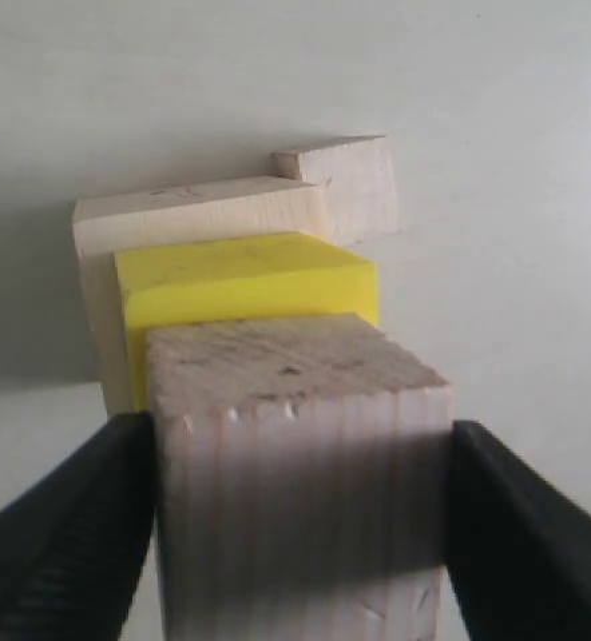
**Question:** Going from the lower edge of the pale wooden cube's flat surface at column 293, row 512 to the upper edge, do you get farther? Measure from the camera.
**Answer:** No

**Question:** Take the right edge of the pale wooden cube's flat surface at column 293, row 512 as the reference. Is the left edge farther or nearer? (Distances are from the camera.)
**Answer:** Nearer

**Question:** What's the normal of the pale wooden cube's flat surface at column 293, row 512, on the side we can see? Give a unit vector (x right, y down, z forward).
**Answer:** x=0.25, y=0.26, z=-0.93

